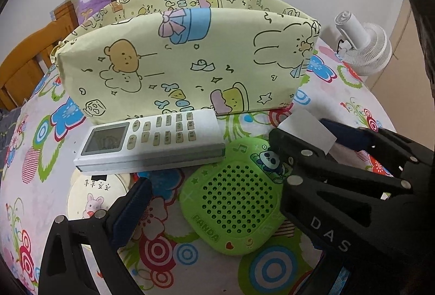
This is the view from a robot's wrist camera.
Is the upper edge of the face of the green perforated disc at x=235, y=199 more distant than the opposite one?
Yep.
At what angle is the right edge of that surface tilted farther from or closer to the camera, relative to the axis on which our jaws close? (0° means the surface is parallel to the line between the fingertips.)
Farther from the camera by 1 degree.
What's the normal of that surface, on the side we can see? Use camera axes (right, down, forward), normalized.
x=0.03, y=-0.47, z=-0.88
